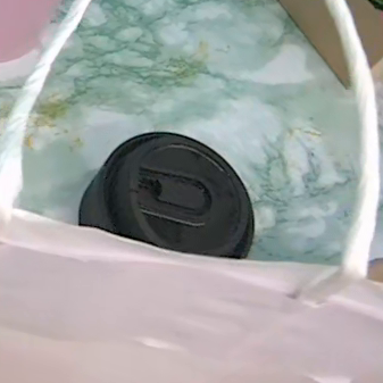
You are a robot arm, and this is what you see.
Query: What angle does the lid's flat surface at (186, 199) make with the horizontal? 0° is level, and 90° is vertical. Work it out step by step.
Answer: Normal (right, down, forward): [0.43, -0.46, -0.78]
Up: [0.48, -0.47, -0.74]
Result: 4 degrees
